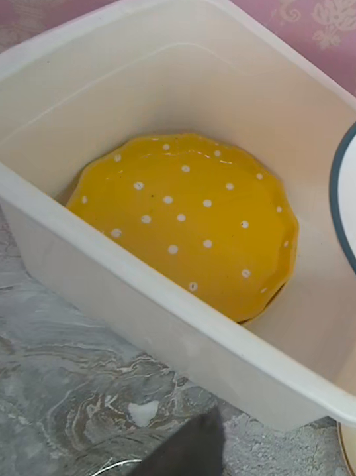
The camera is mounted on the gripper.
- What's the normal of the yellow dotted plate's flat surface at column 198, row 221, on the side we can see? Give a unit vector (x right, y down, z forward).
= [0.13, -0.40, -0.91]
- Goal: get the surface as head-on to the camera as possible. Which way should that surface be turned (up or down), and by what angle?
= turn it 26° down
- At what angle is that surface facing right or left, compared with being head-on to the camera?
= 10° right
